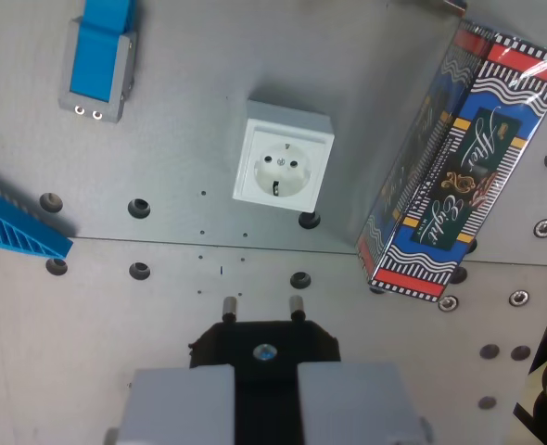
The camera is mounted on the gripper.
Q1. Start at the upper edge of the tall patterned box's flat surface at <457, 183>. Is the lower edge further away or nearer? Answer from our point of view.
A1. Further away

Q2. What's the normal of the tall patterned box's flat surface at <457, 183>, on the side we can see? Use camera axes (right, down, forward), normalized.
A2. x=0.04, y=0.43, z=-0.90

